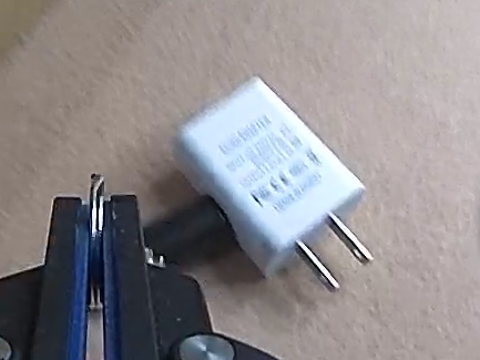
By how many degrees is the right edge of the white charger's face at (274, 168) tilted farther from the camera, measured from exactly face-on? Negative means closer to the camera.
5
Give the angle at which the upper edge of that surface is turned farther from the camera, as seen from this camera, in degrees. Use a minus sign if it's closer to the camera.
25
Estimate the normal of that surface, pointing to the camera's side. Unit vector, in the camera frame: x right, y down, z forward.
[0.04, -0.41, -0.91]
